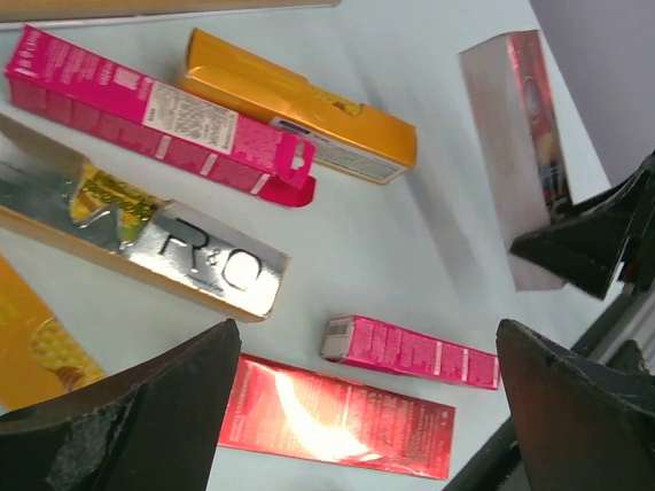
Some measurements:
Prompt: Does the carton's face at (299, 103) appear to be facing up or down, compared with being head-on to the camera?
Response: up

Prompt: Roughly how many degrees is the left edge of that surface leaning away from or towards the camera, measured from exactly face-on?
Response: 28° towards

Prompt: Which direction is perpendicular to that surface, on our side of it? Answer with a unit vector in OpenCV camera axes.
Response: x=0.46, y=-0.21, z=-0.86

